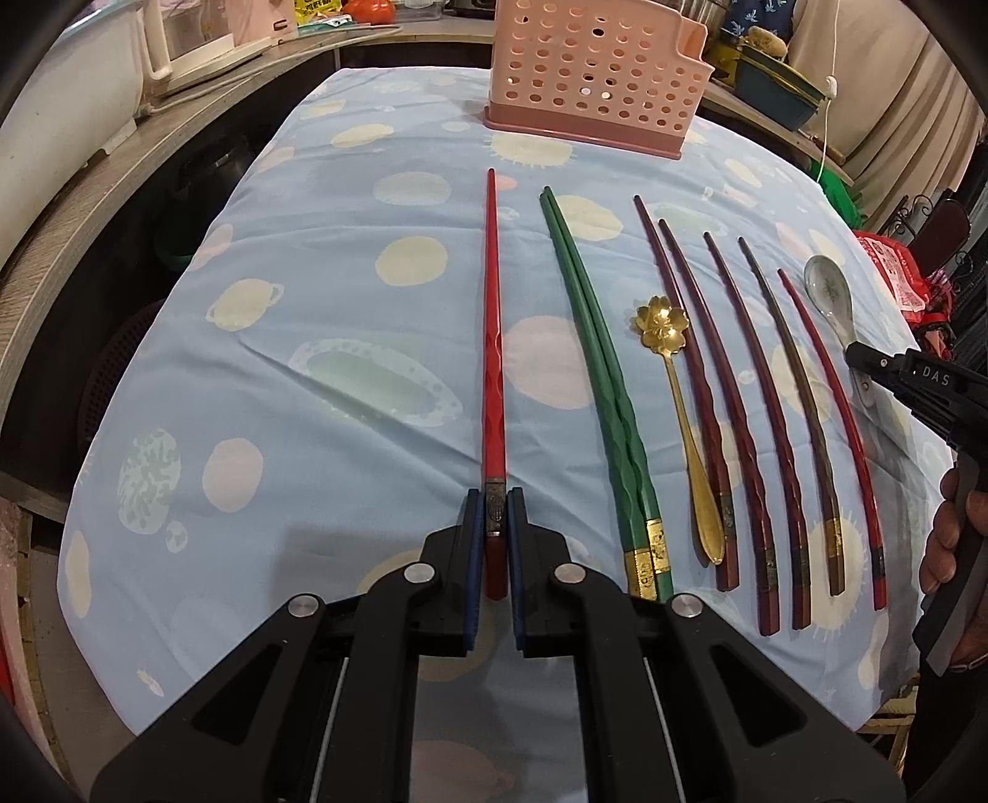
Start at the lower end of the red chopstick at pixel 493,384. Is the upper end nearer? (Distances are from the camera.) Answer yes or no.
no
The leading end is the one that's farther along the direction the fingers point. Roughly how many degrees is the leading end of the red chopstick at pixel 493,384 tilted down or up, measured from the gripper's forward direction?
up by 47 deg
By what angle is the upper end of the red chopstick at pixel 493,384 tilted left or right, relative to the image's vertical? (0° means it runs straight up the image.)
left by 1 deg
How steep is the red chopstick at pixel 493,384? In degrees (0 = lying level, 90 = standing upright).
2 deg
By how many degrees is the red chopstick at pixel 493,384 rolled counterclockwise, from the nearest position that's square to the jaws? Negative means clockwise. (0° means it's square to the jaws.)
1
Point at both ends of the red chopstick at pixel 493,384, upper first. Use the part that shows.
491,169 and 495,599
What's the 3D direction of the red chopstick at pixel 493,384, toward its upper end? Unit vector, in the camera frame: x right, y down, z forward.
x=-0.01, y=-0.88, z=0.47
